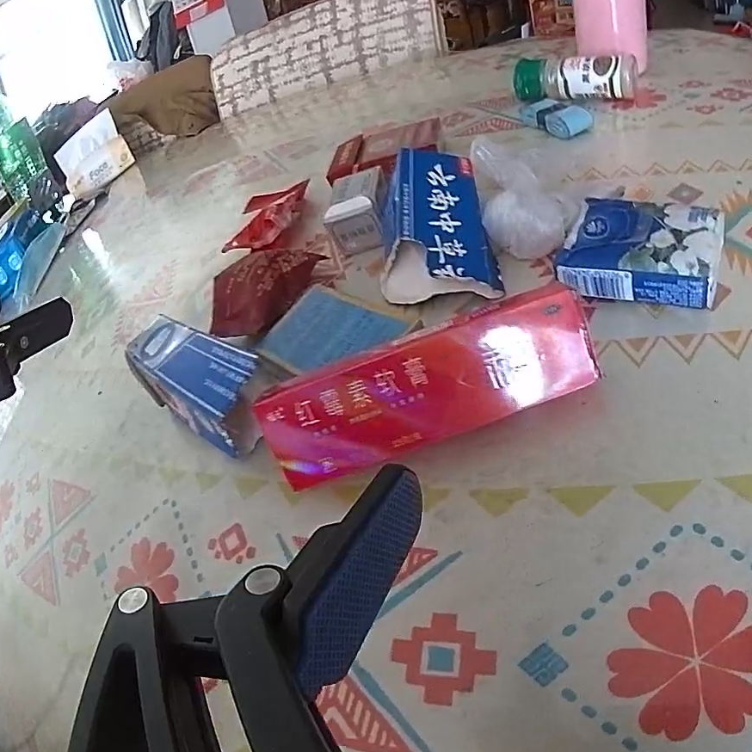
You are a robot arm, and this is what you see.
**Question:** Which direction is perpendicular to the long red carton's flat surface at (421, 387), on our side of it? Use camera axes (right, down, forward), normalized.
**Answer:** x=-0.14, y=0.28, z=-0.95

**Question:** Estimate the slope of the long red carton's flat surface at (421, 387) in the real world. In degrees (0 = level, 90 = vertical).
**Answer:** 59°

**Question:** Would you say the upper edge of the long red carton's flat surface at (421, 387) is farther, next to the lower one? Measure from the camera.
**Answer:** no

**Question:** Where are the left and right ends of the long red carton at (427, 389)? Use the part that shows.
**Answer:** (268, 450) and (589, 326)

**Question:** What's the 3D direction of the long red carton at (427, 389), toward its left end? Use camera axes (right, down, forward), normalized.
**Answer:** x=-0.91, y=0.35, z=0.24

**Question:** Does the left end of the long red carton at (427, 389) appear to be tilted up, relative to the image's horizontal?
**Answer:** no

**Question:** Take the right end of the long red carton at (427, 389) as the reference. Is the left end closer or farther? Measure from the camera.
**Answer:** farther

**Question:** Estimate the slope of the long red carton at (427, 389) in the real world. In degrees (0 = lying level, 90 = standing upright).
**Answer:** 1°

